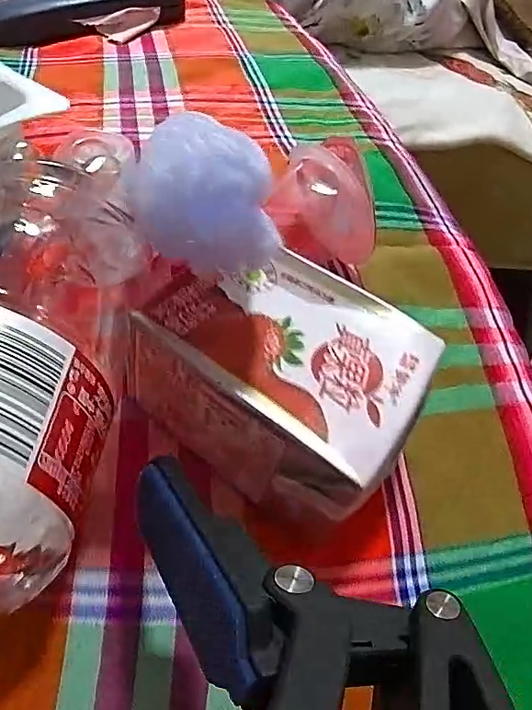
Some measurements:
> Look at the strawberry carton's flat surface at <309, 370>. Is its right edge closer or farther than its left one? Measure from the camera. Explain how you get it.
Normal (right, down, forward): [0.19, -0.60, -0.78]
Result: Farther.
